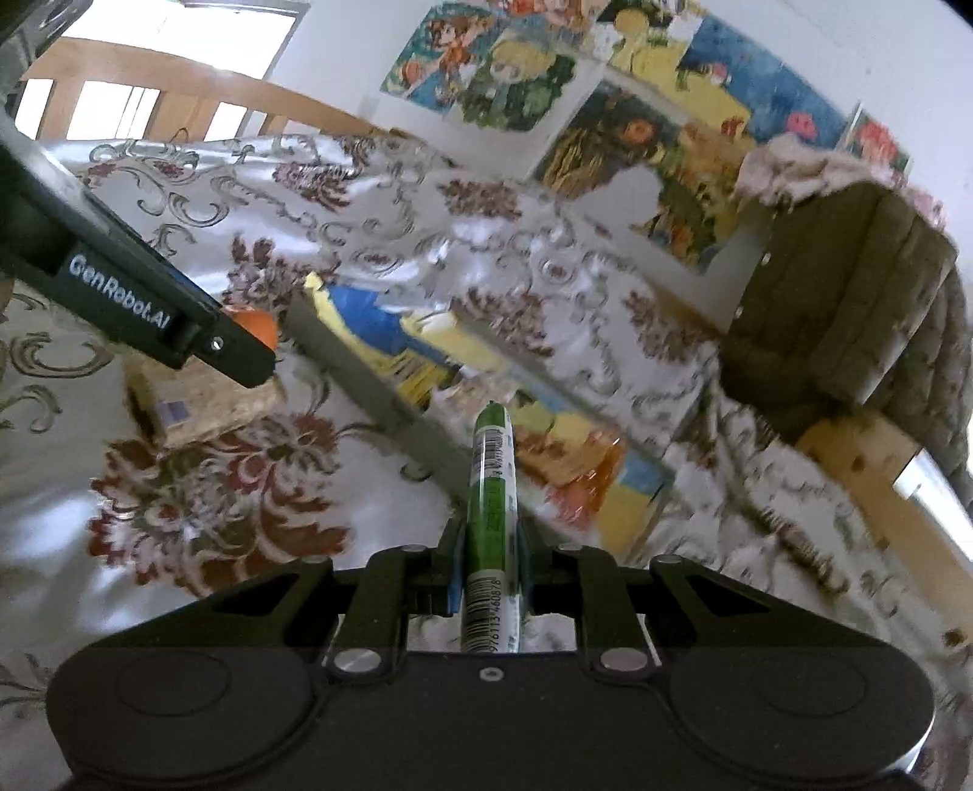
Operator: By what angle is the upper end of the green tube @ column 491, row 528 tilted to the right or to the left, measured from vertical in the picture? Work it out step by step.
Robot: Ends: upper column 492, row 402; lower column 491, row 652
Result: 0 degrees
